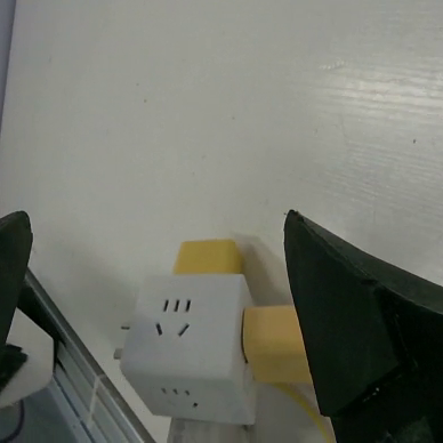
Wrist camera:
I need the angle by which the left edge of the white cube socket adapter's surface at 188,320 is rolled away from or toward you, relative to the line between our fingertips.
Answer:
16° away from me
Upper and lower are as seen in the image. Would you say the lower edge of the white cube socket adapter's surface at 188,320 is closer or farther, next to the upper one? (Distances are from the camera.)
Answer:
Closer
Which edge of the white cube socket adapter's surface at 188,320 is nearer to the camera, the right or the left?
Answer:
The right edge
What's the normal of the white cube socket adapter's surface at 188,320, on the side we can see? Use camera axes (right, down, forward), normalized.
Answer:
[-0.21, -0.70, -0.68]
